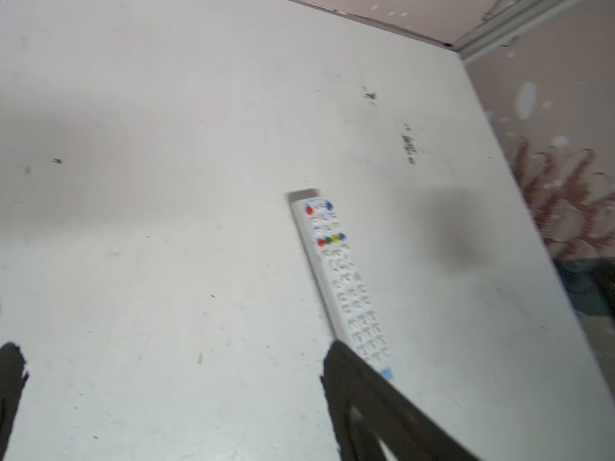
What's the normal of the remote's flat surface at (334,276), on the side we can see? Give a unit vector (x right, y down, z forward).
x=0.65, y=-0.26, z=-0.71

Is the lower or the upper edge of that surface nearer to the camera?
The lower edge.

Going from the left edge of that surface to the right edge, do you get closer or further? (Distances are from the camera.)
Further.

